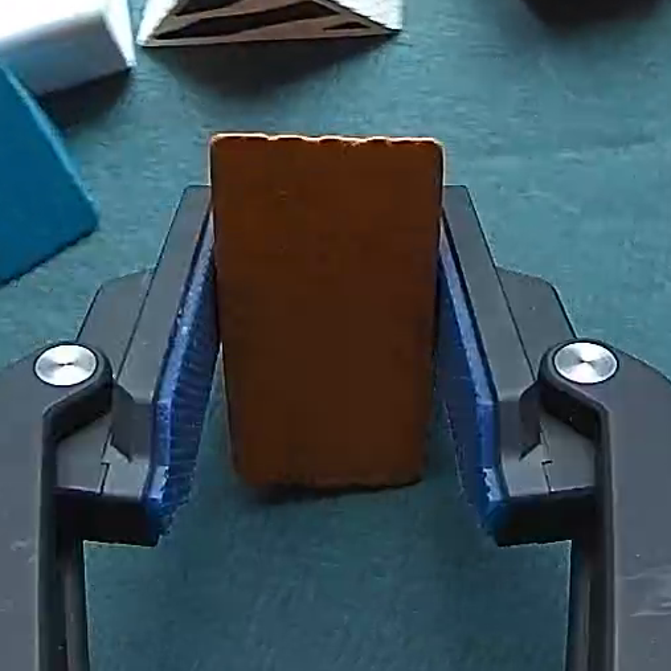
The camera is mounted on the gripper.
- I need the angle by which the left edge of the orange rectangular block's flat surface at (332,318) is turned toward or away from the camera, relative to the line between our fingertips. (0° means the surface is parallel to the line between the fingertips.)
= 0 degrees
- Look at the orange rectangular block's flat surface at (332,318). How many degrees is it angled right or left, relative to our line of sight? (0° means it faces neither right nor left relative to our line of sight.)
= 0 degrees
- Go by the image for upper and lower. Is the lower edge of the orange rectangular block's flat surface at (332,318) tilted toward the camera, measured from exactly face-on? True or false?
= false
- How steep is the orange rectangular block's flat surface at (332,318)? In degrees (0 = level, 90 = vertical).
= 48 degrees
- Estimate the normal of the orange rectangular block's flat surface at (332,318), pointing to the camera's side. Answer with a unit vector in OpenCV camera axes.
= [0.00, 0.51, -0.86]
